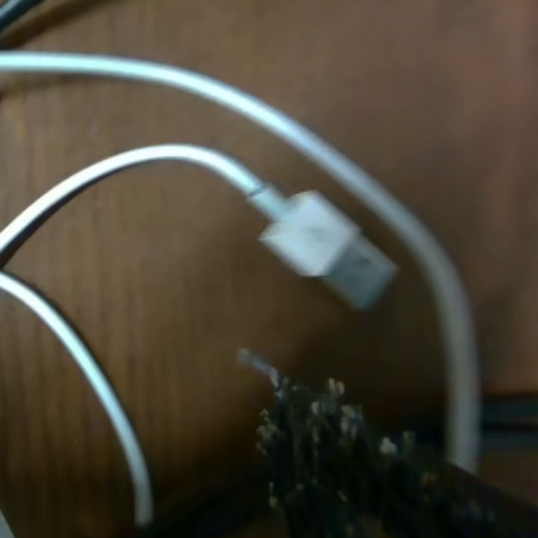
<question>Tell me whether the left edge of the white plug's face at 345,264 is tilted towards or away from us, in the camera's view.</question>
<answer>towards us</answer>
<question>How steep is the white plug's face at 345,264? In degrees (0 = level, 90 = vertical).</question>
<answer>6 degrees</answer>
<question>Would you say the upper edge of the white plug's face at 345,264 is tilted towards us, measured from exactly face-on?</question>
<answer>yep</answer>
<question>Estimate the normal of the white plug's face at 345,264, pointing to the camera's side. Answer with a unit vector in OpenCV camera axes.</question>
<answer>(0.51, 0.13, -0.85)</answer>
